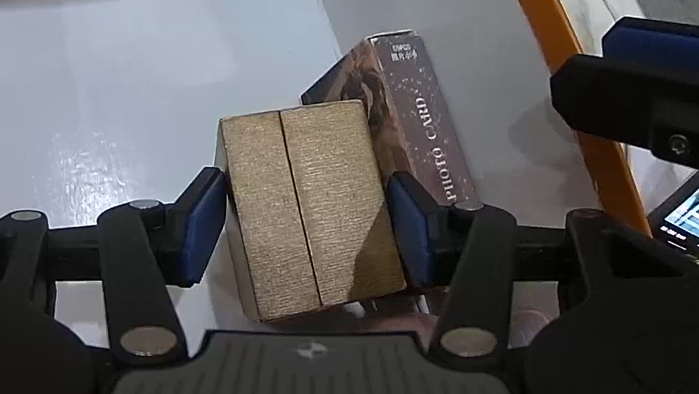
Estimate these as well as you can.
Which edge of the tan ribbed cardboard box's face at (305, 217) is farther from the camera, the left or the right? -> the right edge
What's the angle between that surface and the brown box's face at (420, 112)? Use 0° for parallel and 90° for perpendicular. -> 15°
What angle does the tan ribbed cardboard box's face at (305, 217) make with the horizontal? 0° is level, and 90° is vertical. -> 14°
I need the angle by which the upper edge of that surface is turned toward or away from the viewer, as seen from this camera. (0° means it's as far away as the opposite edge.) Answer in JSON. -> {"direction": "away", "degrees": 5}
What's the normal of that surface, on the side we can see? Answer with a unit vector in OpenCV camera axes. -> [0.22, -0.12, -0.97]
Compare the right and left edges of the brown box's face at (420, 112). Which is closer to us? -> the left edge
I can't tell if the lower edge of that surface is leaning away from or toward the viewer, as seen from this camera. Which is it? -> toward
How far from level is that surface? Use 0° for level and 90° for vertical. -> 3°
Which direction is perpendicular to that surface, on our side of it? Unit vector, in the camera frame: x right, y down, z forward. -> [0.43, -0.24, -0.87]
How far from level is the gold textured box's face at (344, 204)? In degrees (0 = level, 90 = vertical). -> 13°
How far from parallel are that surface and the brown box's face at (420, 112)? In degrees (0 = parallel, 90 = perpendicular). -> 14°
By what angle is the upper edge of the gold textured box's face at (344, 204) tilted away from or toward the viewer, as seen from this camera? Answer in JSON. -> {"direction": "away", "degrees": 7}
